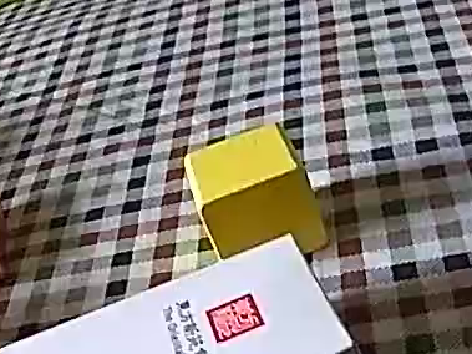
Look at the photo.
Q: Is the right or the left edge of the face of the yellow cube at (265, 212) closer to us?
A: The left edge.
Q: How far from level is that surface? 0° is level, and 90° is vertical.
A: 83°.
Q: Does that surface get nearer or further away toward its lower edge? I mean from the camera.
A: Further away.
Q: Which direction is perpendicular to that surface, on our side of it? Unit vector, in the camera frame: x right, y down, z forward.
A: [0.19, 0.44, -0.88]
